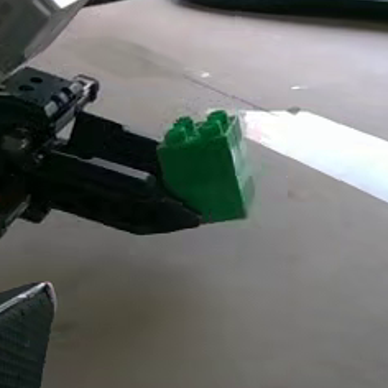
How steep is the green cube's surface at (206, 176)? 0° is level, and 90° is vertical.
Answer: 84 deg
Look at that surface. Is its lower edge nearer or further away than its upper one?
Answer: further away
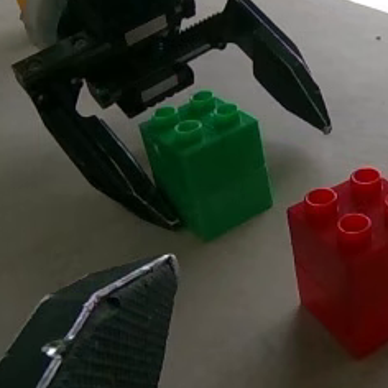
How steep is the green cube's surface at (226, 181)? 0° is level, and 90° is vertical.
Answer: 86 deg
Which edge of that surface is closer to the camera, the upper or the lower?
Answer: upper
